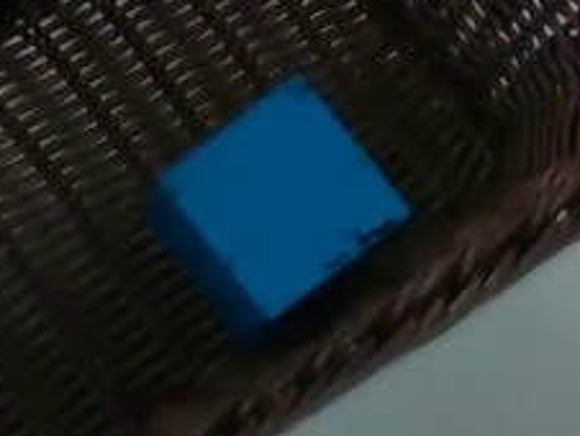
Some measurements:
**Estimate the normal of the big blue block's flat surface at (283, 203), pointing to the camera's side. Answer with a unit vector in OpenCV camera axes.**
[0.11, -0.43, -0.90]

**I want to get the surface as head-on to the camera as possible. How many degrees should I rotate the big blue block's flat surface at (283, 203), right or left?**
Turn it 6 degrees left

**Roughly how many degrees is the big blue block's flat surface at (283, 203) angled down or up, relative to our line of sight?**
26 degrees up

